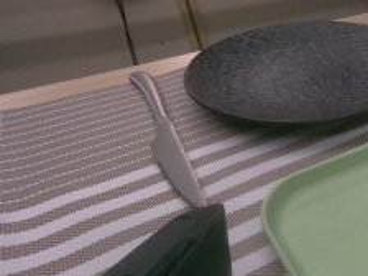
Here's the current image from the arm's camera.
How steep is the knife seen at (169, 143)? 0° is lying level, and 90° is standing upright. 2 degrees
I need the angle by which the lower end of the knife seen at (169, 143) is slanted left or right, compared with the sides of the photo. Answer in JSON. {"direction": "right", "degrees": 19}
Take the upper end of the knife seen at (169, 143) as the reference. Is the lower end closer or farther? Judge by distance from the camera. Closer
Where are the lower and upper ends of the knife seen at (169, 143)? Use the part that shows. (192, 209) and (143, 71)
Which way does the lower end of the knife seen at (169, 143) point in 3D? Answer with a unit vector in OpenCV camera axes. x=0.18, y=0.50, z=-0.85
